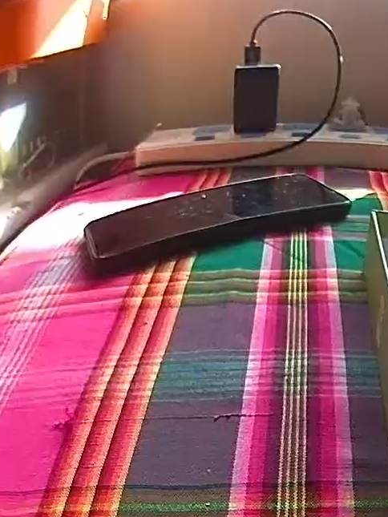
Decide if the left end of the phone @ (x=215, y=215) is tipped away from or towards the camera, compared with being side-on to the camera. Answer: Towards the camera
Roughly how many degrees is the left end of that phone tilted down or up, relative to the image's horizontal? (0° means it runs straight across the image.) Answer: Down by 14°
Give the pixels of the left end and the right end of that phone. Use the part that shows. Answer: (x=86, y=255) and (x=347, y=191)
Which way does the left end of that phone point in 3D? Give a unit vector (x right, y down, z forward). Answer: x=-0.93, y=0.25, z=-0.26
